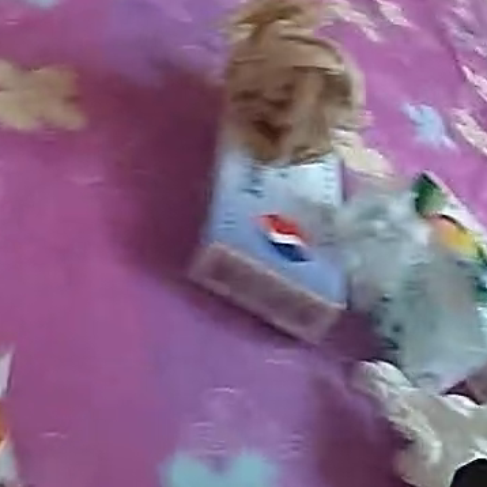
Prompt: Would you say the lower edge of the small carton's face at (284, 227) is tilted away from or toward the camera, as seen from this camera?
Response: toward

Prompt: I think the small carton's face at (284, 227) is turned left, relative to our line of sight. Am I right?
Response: no

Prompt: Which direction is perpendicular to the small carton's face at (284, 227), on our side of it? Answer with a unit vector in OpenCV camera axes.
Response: x=0.52, y=-0.63, z=-0.57

